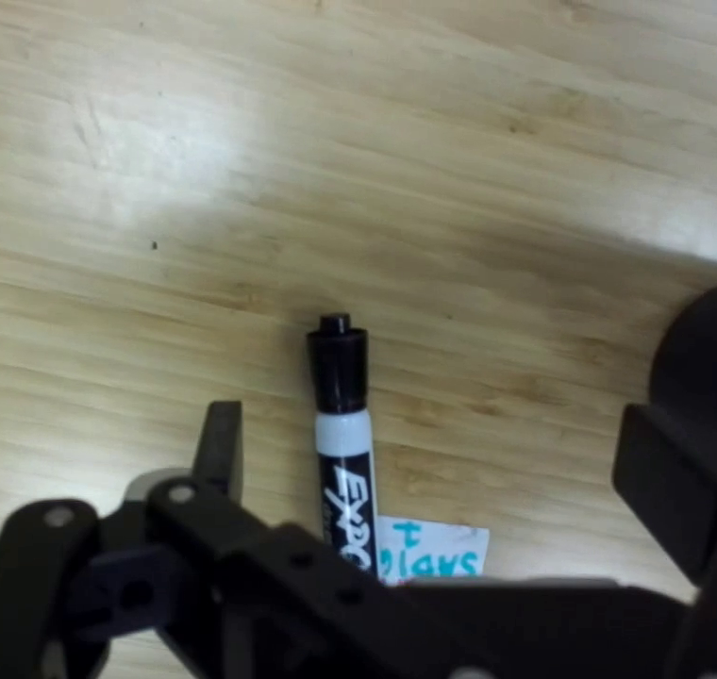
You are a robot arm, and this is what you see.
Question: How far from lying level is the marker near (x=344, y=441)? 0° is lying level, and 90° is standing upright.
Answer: 1°

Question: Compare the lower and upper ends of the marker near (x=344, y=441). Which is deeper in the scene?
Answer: The lower end

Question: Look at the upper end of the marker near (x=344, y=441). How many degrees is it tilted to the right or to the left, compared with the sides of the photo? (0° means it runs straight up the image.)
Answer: To the left by 3°

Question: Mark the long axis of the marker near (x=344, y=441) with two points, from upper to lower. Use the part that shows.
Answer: (x=337, y=313) and (x=352, y=575)

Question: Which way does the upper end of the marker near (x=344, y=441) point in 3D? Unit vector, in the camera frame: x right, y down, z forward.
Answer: [-0.05, -0.98, -0.17]

